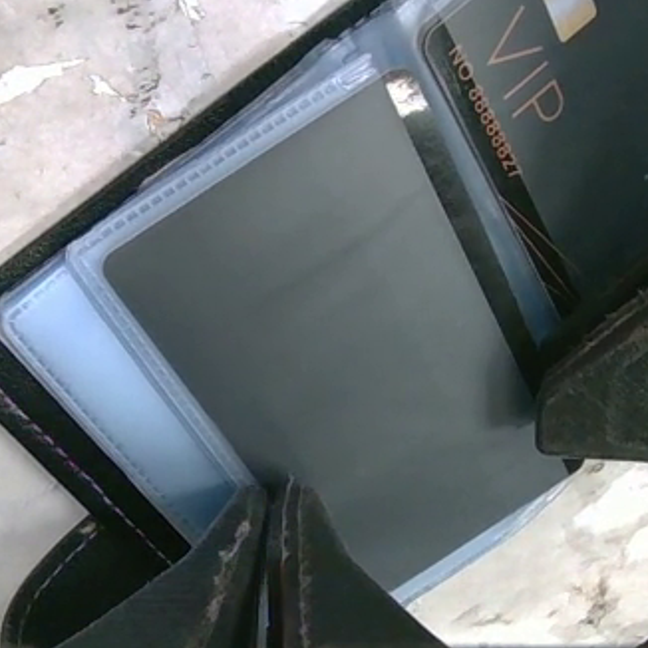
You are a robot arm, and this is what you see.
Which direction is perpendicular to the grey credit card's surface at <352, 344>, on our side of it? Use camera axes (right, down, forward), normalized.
x=0.34, y=0.25, z=-0.90
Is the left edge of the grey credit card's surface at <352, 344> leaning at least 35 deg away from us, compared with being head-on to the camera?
no
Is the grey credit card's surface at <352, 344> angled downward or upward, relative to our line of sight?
down
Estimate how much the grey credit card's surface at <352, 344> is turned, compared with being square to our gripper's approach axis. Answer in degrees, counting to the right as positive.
22
